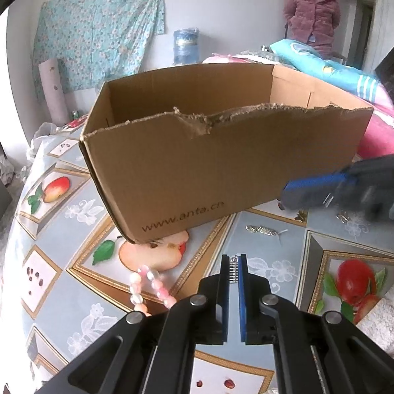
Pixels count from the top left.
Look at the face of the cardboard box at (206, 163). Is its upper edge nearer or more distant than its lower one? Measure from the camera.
nearer
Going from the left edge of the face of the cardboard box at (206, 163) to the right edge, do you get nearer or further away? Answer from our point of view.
further away
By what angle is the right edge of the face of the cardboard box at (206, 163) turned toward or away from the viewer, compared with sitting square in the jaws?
away from the viewer by 26°
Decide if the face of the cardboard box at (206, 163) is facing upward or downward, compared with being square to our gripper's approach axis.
downward
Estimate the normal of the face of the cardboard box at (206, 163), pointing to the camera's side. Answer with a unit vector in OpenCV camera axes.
[0.34, 0.67, -0.66]
